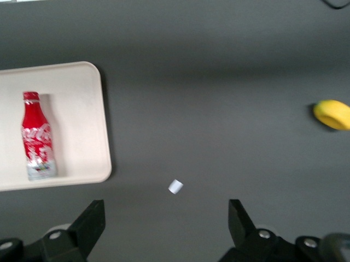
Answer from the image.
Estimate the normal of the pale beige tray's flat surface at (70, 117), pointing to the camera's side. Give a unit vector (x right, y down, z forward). x=-0.04, y=0.05, z=-1.00
